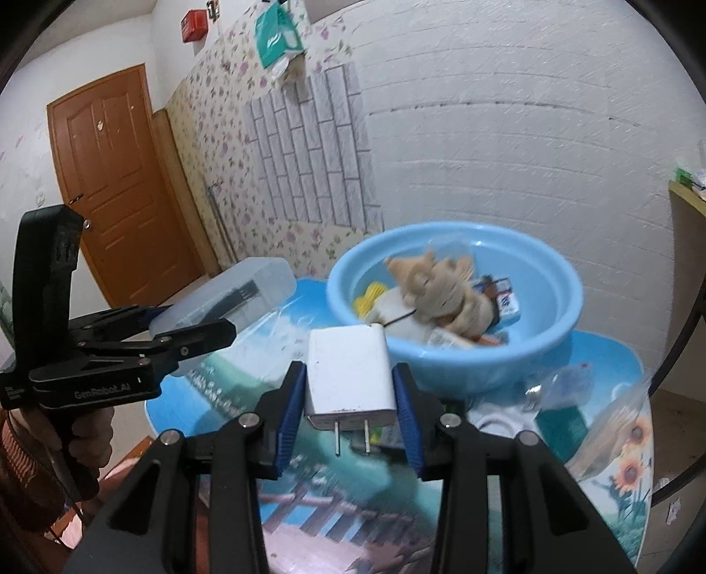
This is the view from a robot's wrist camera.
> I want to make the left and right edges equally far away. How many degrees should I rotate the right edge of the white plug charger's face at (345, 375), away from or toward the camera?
turn it away from the camera by 4°
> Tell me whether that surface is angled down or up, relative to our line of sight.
up
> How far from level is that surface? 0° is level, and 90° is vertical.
12°
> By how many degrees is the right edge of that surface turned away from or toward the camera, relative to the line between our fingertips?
toward the camera by 3°
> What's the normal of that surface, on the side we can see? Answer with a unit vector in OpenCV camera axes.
x=-0.04, y=-0.76, z=-0.64
